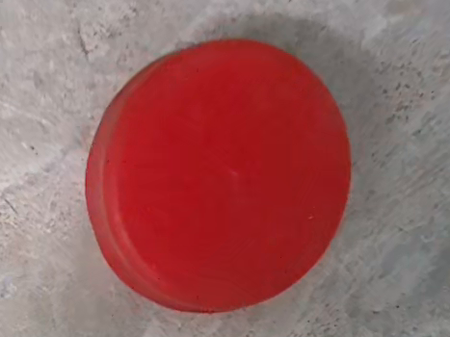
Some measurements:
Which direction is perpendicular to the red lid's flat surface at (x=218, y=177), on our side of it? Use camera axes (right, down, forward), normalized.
x=0.22, y=0.00, z=-0.98
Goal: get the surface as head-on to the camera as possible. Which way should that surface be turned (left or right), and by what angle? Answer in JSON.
{"turn": "left", "degrees": 12}
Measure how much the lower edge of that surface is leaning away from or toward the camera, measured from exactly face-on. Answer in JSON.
{"direction": "away", "degrees": 1}
